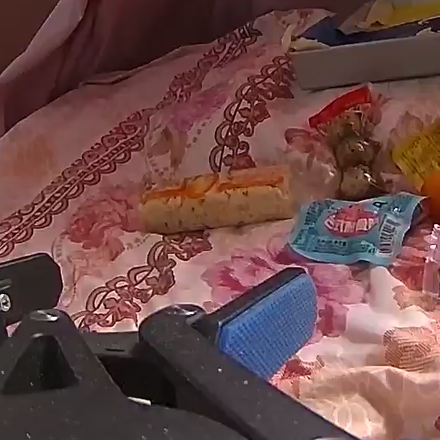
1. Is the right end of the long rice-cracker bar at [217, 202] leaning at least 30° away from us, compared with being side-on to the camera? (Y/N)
N
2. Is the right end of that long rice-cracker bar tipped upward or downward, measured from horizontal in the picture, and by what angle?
Up by 9°.
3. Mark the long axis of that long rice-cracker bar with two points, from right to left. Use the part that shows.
[297, 188] and [137, 215]
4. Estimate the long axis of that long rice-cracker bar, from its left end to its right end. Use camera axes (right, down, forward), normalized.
(0.93, -0.16, -0.33)
